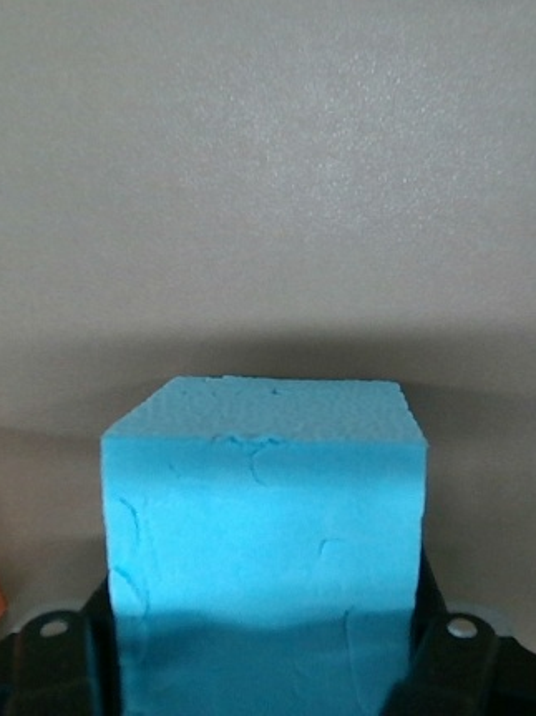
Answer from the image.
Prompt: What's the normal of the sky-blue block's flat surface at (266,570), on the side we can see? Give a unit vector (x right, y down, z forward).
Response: (-0.06, 0.20, -0.98)

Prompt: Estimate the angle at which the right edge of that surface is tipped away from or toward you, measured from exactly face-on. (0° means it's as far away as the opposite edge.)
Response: Toward by 4°.

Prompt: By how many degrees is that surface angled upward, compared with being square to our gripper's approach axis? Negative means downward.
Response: -3

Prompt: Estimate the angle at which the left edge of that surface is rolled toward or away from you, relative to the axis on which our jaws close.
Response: Toward by 1°.

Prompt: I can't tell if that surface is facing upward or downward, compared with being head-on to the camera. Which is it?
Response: Down.

